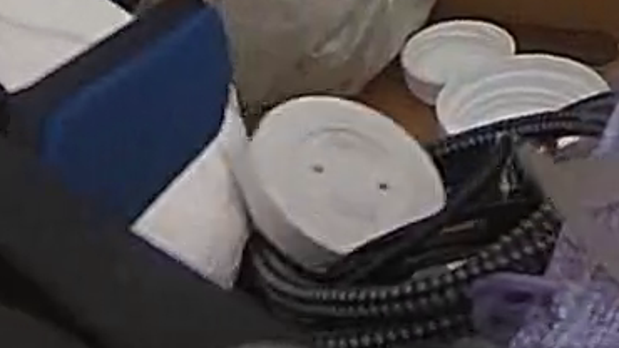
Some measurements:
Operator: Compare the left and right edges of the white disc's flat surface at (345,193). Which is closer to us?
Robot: Left.
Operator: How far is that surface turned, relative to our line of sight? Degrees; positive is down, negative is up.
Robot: -50
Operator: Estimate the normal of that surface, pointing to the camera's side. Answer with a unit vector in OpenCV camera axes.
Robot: (0.11, -0.77, -0.62)
